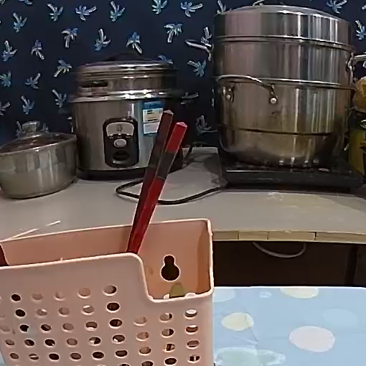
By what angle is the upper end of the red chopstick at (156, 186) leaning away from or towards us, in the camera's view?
17° towards.

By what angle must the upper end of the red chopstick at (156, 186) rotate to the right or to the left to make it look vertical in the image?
Turn it 22° left.

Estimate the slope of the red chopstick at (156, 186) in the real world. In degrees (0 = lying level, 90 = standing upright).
65°.

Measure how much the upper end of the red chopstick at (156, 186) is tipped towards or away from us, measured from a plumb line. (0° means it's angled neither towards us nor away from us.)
4° towards.

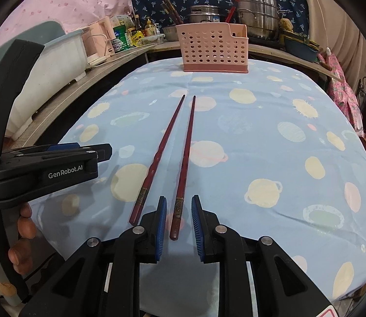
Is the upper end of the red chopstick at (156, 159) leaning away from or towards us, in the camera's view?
Away.

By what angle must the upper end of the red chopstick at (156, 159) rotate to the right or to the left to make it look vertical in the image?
Turn it 22° left.

